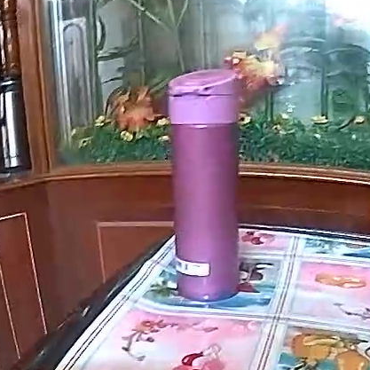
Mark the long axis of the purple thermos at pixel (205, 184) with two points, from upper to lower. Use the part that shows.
(204, 69) and (206, 300)
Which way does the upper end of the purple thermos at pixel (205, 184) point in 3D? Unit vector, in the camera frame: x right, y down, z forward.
x=-0.02, y=-0.98, z=-0.19
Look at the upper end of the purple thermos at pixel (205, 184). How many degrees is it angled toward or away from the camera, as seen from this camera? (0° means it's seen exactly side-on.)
toward by 11°
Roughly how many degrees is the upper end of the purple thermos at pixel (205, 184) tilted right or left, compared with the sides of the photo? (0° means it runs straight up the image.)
0°
